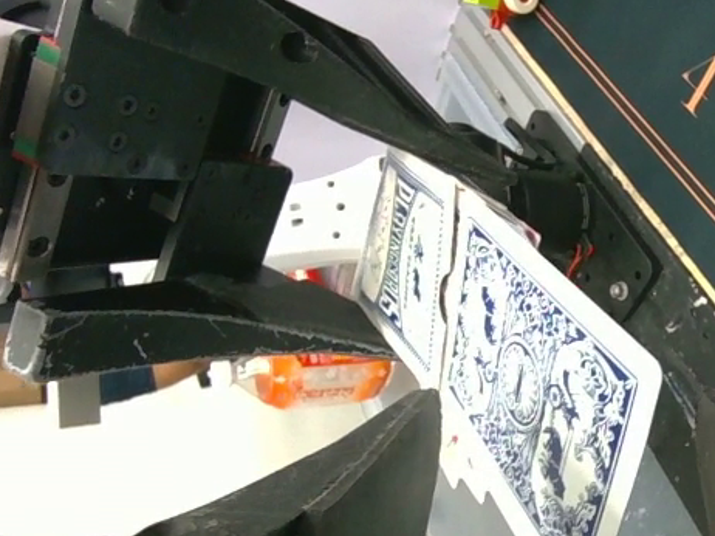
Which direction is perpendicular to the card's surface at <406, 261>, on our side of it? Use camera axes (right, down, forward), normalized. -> (-0.96, -0.05, -0.28)
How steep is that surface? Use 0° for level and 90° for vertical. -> 4°
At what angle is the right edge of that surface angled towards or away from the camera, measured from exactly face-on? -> towards by 70°
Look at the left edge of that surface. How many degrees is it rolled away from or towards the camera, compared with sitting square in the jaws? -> away by 56°
